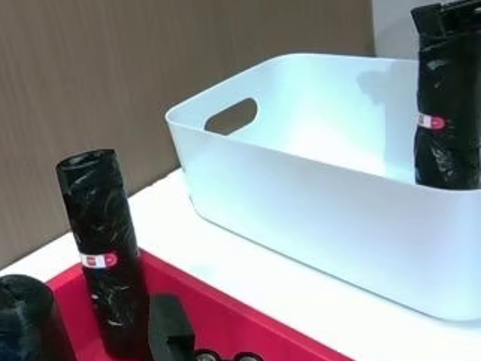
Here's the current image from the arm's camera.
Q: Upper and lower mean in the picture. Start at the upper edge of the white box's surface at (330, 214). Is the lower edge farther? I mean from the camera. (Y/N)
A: Y
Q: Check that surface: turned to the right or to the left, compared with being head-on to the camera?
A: To the left
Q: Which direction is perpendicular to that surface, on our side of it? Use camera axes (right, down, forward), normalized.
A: x=-0.70, y=0.48, z=-0.53
